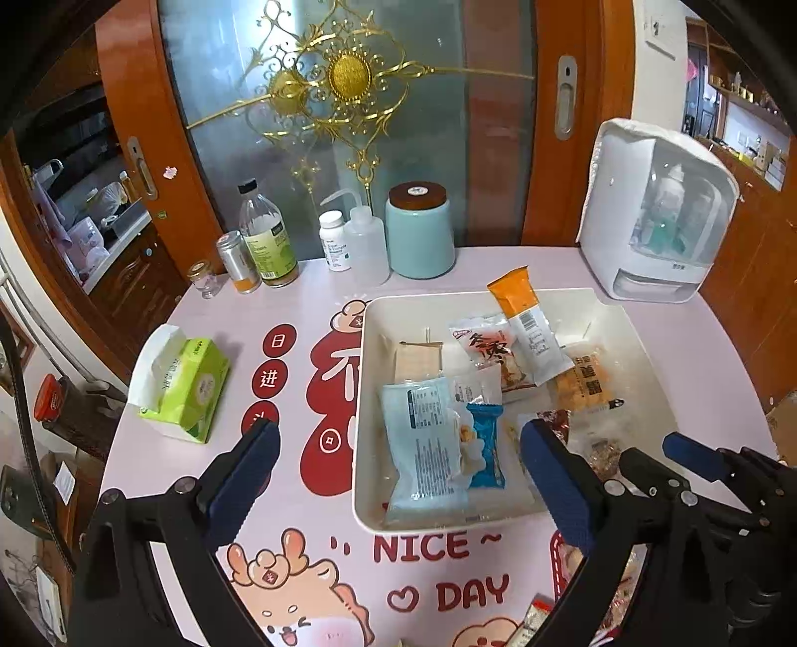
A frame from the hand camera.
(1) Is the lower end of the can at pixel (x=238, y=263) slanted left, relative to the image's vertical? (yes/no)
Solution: No
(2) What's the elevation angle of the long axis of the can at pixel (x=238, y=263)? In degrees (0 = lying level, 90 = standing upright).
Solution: 86°
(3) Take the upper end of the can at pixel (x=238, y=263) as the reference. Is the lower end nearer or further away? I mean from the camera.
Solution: Further away
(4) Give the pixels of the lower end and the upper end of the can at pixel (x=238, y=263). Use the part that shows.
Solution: (x=250, y=292) and (x=226, y=233)
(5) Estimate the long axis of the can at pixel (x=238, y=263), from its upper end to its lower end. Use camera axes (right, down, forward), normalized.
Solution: x=0.08, y=0.73, z=0.68
